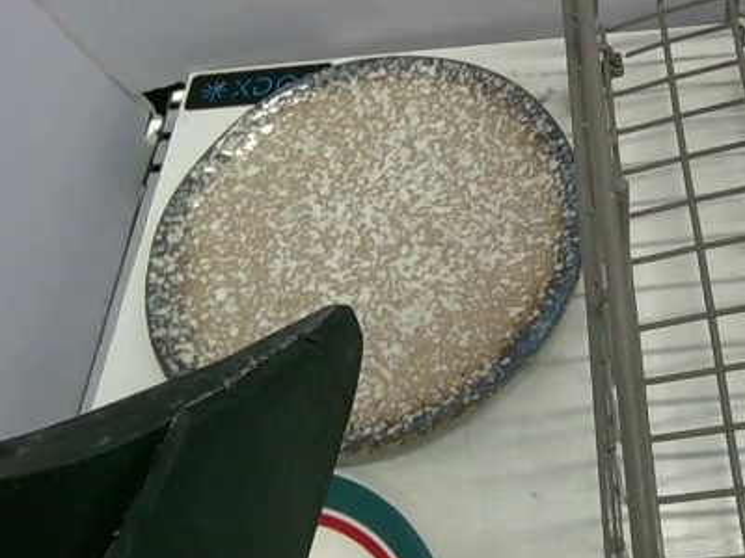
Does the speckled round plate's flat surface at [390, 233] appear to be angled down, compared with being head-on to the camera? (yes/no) no
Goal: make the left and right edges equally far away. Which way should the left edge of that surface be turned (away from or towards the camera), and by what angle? turn it towards the camera by 21 deg
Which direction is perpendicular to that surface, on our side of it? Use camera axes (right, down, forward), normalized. x=-0.34, y=-0.44, z=-0.83
